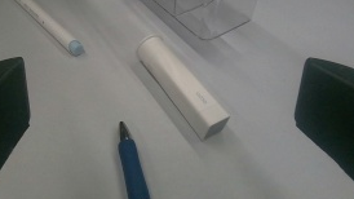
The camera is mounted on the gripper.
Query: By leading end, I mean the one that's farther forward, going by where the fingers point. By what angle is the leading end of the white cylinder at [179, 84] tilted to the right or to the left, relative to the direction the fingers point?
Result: 33° left
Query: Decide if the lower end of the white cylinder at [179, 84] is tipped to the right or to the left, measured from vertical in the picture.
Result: right
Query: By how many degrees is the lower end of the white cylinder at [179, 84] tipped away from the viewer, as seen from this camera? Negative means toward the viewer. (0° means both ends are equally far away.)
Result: -25
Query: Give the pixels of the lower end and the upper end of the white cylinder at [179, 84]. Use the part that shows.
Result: [218, 131] and [143, 40]
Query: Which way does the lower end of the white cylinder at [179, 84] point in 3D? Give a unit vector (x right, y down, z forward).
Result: x=0.56, y=0.73, z=-0.38
